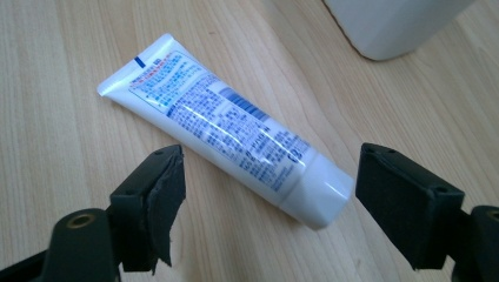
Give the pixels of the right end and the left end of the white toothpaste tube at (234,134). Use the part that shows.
(340,210) and (122,52)
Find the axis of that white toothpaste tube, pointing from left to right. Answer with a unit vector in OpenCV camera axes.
(0.79, 0.57, -0.23)
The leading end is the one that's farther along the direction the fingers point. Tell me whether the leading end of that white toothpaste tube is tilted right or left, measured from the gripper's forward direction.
Left.
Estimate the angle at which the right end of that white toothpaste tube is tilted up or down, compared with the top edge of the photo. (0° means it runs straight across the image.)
Down by 36 degrees.
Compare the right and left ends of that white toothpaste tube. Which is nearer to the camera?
Right.
